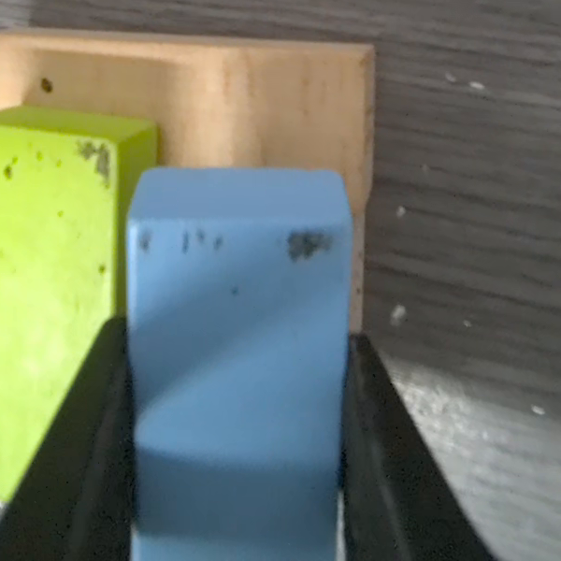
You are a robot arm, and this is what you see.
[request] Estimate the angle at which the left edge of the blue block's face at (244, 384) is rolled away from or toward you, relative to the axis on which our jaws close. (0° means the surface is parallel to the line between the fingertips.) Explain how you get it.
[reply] Normal (right, down, forward): [0.04, 0.42, -0.91]
Line between the fingertips: [1.00, -0.01, 0.04]
Result: 0 degrees.
